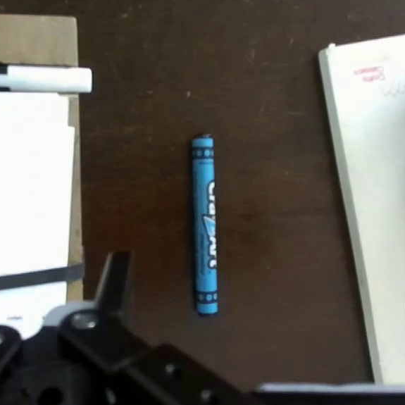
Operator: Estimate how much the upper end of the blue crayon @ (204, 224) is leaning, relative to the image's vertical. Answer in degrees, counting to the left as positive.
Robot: 1
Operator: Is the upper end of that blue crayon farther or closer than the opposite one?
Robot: closer
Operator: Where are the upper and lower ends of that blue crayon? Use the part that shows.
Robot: (202, 134) and (206, 315)
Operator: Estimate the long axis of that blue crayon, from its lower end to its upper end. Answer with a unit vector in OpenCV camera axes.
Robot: (-0.02, -1.00, -0.10)
